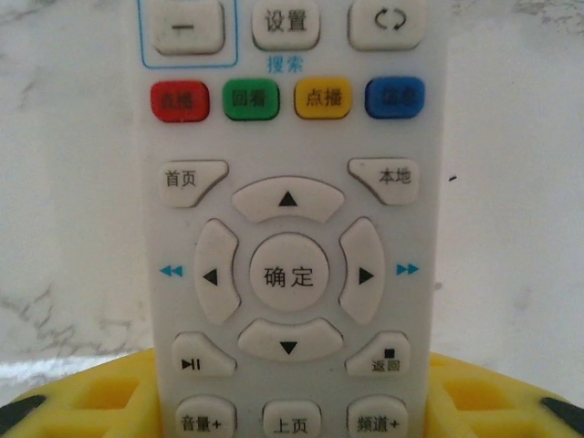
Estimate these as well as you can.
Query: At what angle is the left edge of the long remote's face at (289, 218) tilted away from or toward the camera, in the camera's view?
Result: 0°
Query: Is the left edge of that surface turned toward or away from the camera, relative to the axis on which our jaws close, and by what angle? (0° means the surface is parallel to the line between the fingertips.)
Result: 1° toward
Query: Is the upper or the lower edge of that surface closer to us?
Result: upper
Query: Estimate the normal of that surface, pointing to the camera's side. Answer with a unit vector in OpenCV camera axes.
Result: (0.01, 0.16, -0.99)
